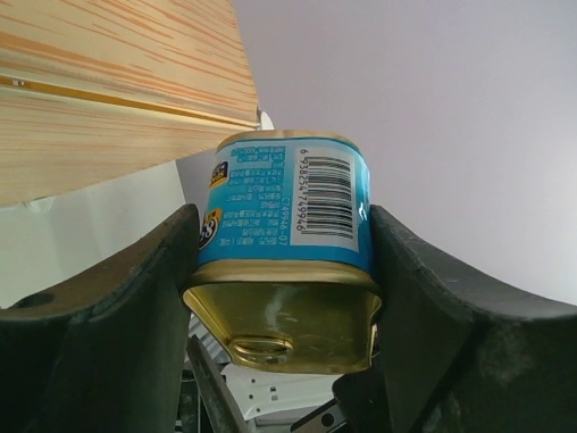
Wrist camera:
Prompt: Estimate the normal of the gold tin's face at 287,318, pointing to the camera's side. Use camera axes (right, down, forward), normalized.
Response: x=-0.06, y=0.82, z=-0.57

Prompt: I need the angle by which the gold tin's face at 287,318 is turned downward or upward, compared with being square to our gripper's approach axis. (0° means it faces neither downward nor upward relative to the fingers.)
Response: upward by 2°

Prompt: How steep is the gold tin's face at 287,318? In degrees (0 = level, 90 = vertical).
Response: 84°

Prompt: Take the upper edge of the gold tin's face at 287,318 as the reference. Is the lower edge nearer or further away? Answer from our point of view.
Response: further away

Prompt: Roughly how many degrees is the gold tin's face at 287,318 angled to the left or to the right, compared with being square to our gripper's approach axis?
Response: to the left by 4°

